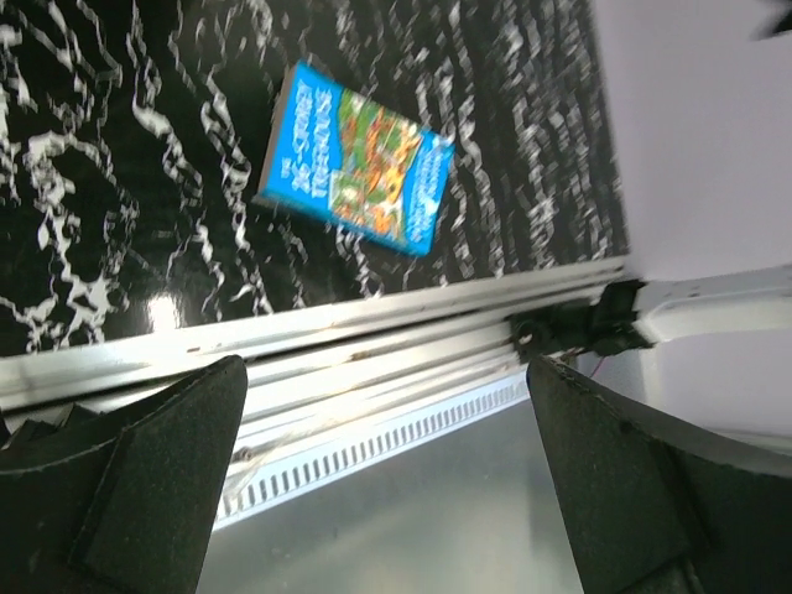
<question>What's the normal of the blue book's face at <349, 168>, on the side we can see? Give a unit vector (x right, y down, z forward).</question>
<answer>(0.59, -0.04, -0.80)</answer>
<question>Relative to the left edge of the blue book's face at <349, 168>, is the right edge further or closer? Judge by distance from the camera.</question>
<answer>Further.</answer>
